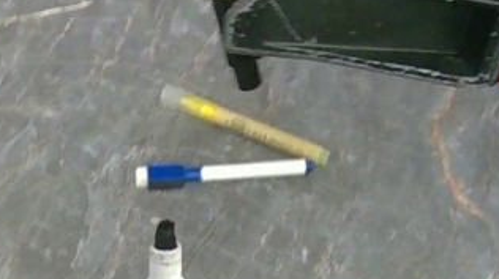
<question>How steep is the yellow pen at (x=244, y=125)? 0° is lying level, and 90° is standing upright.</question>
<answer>1°.</answer>
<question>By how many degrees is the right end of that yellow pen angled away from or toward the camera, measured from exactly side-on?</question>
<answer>Toward the camera by 10°.</answer>
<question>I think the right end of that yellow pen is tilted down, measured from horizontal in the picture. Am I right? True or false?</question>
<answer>True.</answer>
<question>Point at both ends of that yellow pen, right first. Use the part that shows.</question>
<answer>(x=328, y=159) and (x=161, y=92)</answer>
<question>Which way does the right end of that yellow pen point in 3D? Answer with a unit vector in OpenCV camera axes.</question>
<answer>(0.92, 0.37, -0.16)</answer>
